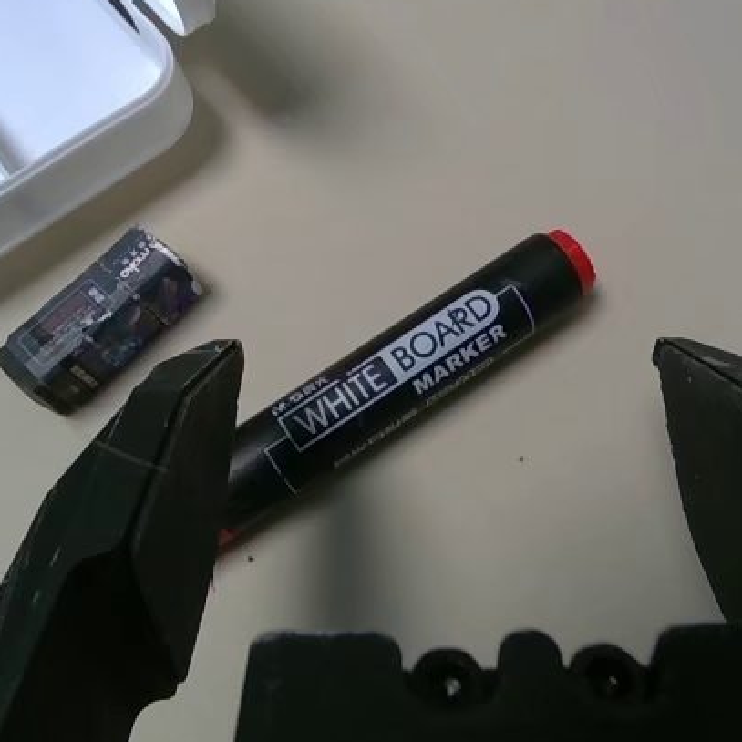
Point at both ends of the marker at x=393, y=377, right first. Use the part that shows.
x=582, y=248 and x=199, y=508

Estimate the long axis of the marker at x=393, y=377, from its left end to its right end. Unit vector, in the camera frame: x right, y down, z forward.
(0.82, -0.55, 0.12)

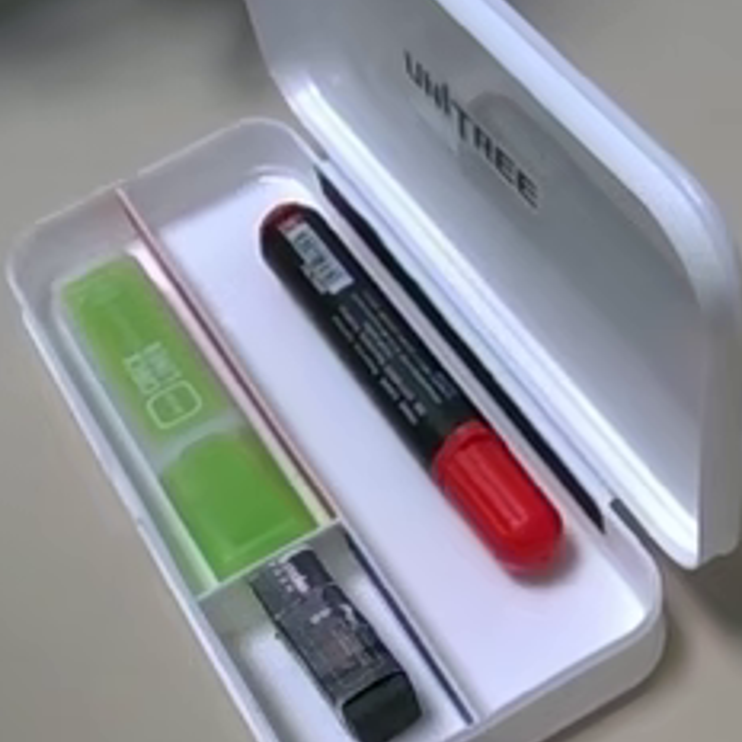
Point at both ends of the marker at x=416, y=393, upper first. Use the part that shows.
x=272, y=212 and x=550, y=563

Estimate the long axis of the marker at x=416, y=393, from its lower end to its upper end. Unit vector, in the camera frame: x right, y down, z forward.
(-0.47, -0.59, 0.65)

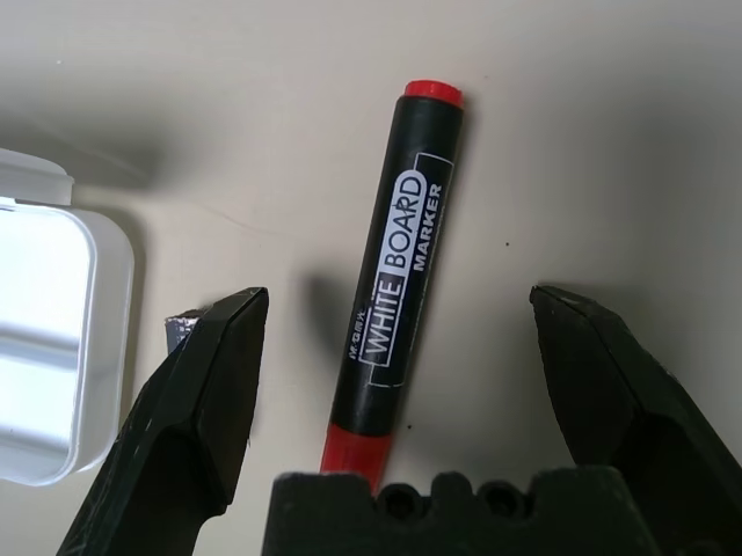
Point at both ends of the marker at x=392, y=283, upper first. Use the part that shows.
x=435, y=81 and x=348, y=484

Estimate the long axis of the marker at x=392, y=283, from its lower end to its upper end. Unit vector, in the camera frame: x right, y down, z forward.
(0.21, -0.97, -0.08)

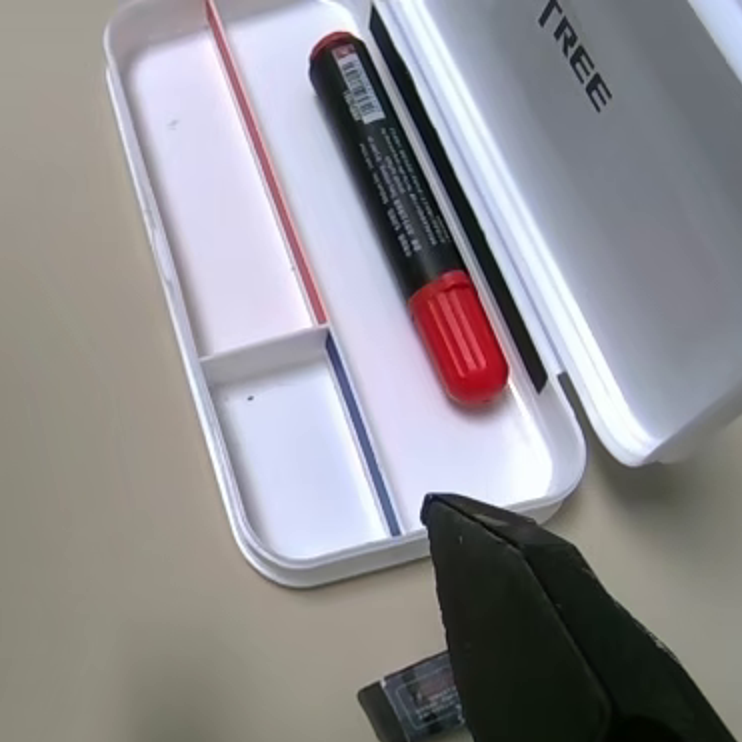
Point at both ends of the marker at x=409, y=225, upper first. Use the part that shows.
x=326, y=36 and x=487, y=403

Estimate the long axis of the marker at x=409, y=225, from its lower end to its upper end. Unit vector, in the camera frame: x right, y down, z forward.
(-0.34, -0.87, 0.36)

